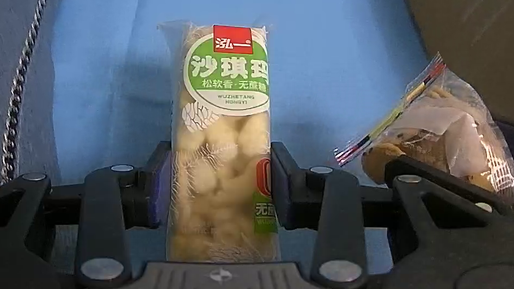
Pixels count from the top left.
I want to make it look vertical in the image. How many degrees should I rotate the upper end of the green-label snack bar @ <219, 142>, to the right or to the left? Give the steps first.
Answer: Ends: upper <222, 20>; lower <217, 263>
Result: turn it to the left by 1°
